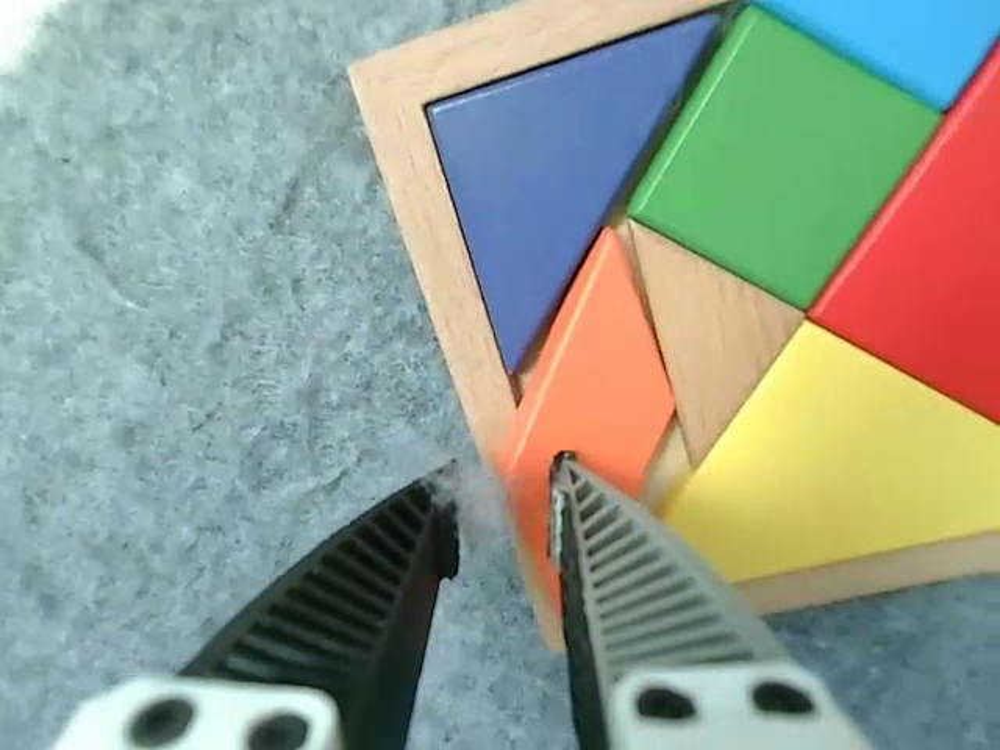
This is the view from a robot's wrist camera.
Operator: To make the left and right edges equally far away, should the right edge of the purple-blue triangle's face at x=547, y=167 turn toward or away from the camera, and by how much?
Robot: Turn it 1° away from the camera.
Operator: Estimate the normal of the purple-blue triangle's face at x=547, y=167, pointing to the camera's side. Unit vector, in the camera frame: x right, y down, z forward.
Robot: [-0.08, 0.31, -0.95]
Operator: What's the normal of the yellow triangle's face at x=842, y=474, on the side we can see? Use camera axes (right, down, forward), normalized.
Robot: [-0.09, 0.33, -0.94]
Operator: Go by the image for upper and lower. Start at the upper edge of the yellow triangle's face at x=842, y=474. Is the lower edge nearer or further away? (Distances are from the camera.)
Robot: Further away.
